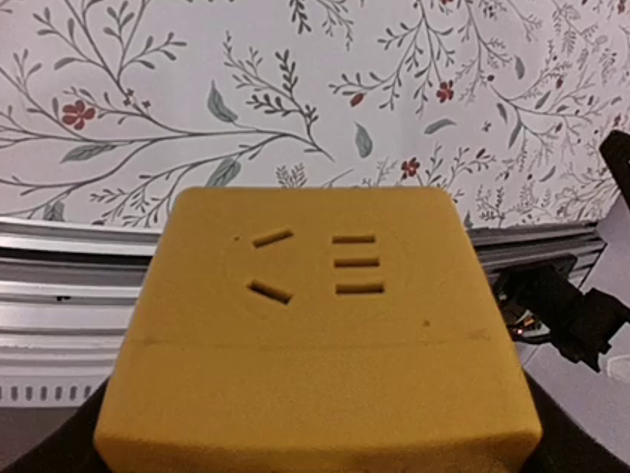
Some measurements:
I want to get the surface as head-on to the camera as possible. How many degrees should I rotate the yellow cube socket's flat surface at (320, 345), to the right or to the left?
turn it left by 4°

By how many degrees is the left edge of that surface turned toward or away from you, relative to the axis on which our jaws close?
toward by 3°

